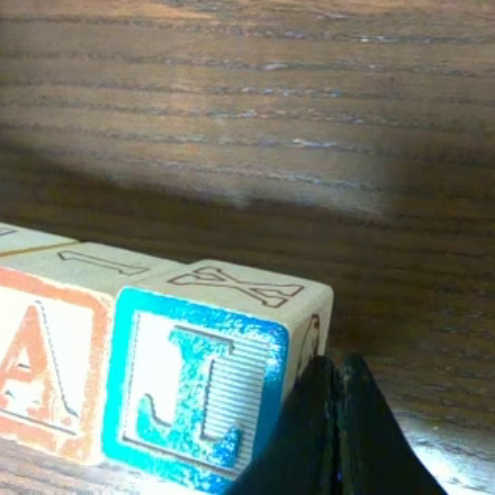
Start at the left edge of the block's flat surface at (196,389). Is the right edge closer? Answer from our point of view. yes
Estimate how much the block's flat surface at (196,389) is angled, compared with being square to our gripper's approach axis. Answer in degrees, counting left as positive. 13
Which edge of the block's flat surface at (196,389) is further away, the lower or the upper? lower
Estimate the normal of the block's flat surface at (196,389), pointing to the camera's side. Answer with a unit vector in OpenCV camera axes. [-0.35, 0.08, -0.93]
